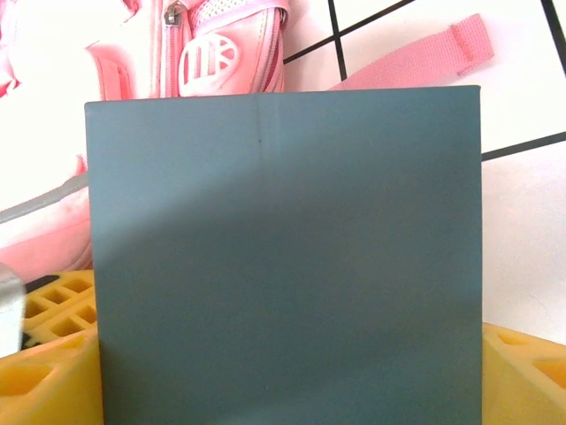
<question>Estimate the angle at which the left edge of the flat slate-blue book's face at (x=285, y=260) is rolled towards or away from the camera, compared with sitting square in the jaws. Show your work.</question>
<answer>Normal (right, down, forward): (0.00, 0.01, -1.00)
Line between the fingertips: (1.00, -0.02, -0.01)
Result: 1 degree towards</answer>
